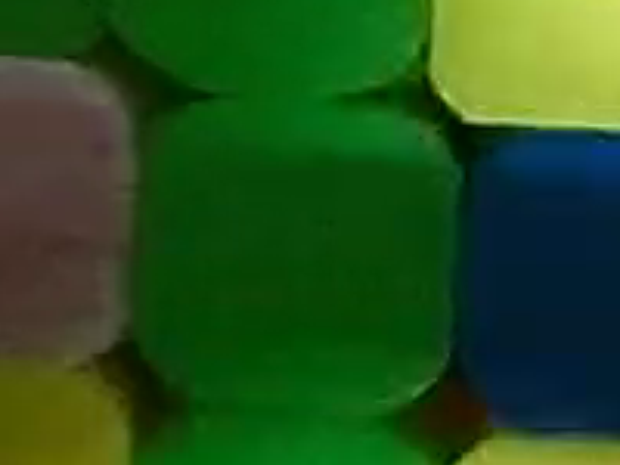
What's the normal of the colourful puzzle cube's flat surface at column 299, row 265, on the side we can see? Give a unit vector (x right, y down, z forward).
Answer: [-0.20, 0.14, -0.97]
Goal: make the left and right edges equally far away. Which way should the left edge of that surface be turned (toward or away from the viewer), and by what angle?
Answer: Turn it 12° toward the viewer.
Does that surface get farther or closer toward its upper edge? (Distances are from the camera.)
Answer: Closer.
